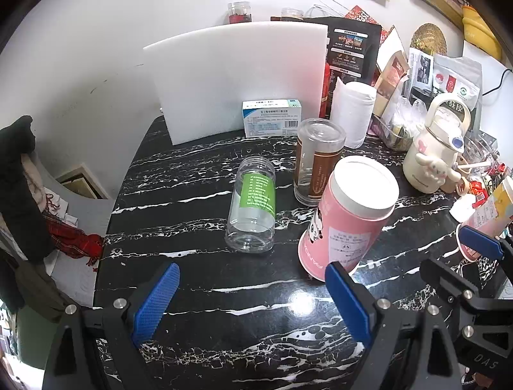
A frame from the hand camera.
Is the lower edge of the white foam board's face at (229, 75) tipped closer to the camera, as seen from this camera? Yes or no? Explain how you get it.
Normal (right, down, forward): x=0.07, y=0.79, z=-0.61
Result: no
